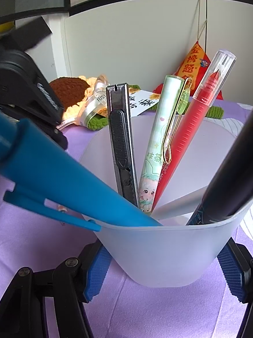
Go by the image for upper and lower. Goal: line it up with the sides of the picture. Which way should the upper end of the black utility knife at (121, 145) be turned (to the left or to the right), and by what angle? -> turn it 6° right
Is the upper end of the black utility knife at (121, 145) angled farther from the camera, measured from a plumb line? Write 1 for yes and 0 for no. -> 1
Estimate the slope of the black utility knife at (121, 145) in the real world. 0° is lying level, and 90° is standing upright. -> 59°
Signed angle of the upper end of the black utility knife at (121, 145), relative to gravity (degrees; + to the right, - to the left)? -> 6
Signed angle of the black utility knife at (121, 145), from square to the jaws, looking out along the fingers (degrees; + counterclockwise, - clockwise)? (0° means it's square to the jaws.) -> 5
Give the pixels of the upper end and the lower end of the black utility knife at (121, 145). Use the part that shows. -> (117, 84) and (129, 207)
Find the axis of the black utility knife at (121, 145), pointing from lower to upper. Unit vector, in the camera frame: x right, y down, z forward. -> (-0.12, -0.98, -0.17)
